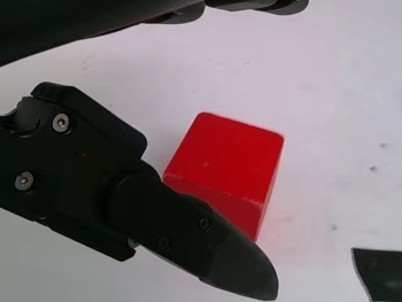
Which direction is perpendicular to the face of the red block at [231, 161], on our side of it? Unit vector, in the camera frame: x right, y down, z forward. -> x=0.04, y=-0.65, z=-0.76
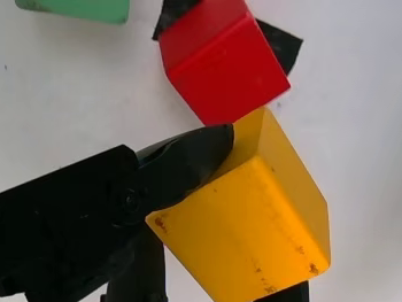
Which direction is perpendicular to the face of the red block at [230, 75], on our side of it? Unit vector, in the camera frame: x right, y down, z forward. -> x=0.09, y=0.62, z=-0.77
